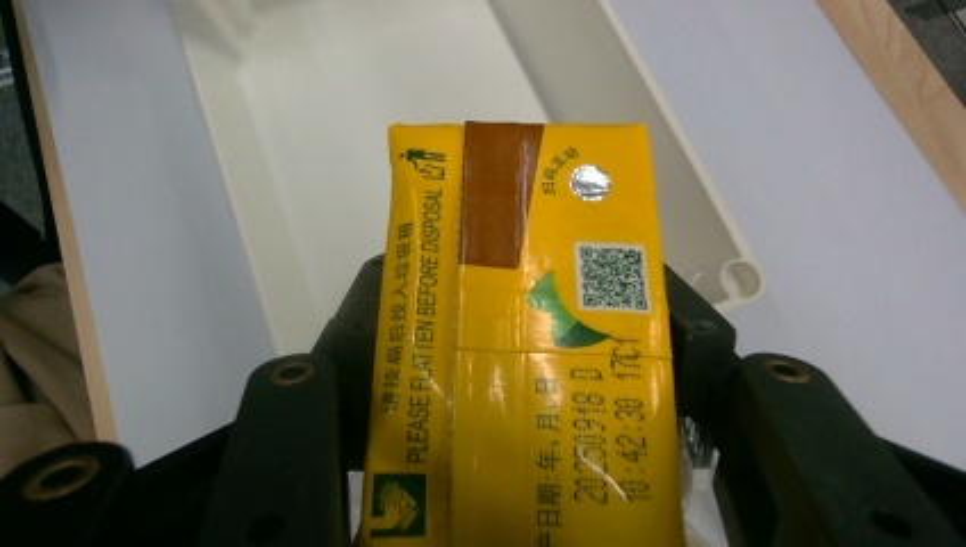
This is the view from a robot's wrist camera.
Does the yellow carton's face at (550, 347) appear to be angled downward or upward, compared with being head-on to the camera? upward
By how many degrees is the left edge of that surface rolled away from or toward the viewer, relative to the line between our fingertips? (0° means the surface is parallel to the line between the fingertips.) away from the viewer by 1 degree
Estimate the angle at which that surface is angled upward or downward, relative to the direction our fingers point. upward by 38 degrees
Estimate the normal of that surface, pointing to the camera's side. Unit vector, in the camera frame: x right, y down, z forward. [0.00, -0.34, -0.94]
